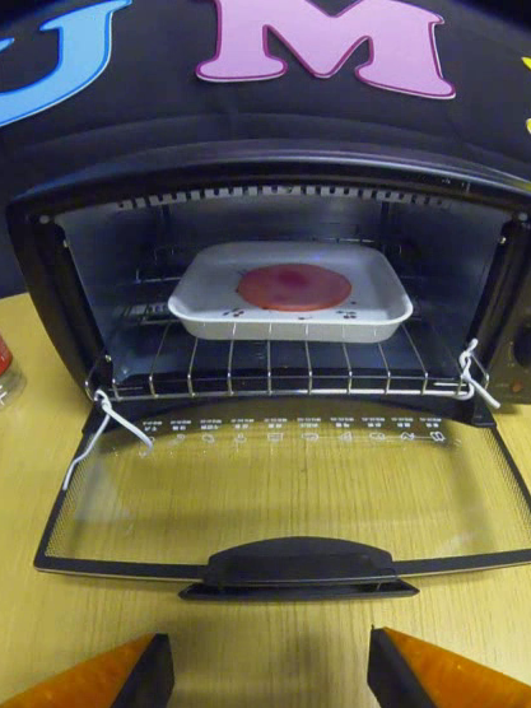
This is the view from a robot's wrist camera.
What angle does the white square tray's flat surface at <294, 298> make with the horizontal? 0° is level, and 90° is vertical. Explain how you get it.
Normal (right, down, forward): x=-0.03, y=-0.76, z=-0.65
Up: x=-0.05, y=-0.79, z=-0.62
Result: 3 deg.
